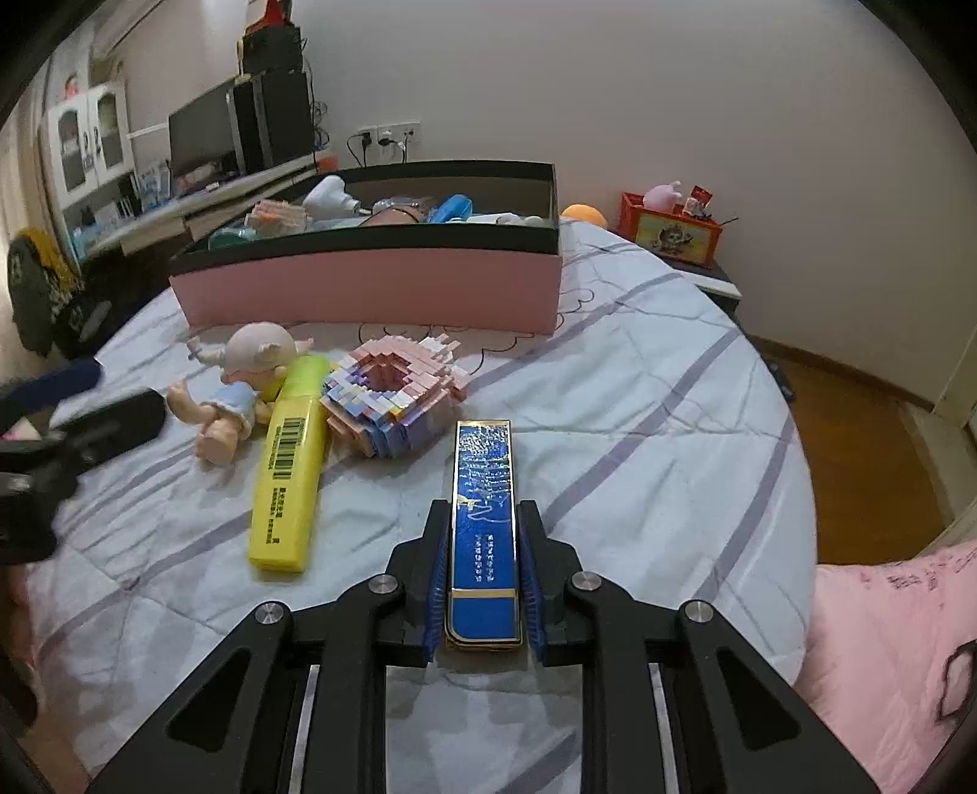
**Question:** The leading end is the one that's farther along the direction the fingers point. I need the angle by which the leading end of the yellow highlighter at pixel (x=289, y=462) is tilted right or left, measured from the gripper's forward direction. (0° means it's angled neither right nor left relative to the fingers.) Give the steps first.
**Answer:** Ends: upper (x=311, y=354); lower (x=279, y=571)
Axis, lower to upper (right, down, forward): x=-0.18, y=-0.72, z=0.67
Fingers: x=-0.02, y=-0.20, z=0.98
Result: left by 12 degrees

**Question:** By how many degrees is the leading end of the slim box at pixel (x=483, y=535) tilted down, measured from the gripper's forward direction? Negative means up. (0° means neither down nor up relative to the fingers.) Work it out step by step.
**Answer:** Ends: upper (x=484, y=420); lower (x=482, y=650)
Axis, lower to upper (right, down, forward): x=0.00, y=-0.68, z=0.73
Fingers: x=-0.02, y=-0.20, z=0.98
Result: -32

